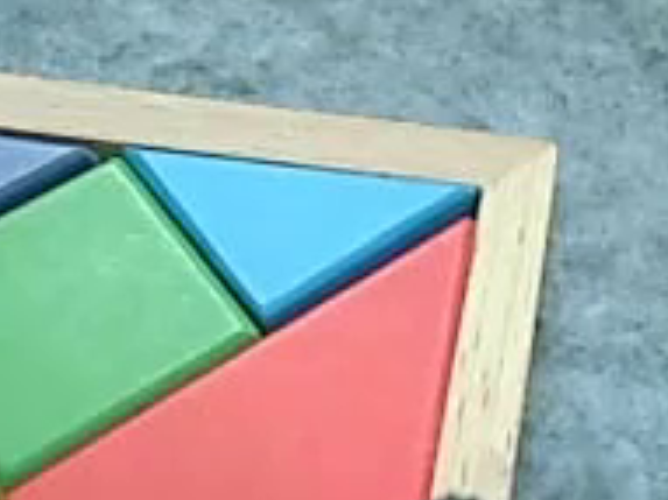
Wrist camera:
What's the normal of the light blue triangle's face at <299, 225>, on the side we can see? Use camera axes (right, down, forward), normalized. x=-0.04, y=-0.59, z=-0.81
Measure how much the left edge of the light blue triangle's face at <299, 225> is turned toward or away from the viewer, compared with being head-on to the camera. 4° away
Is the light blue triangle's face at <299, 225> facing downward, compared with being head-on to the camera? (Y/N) N
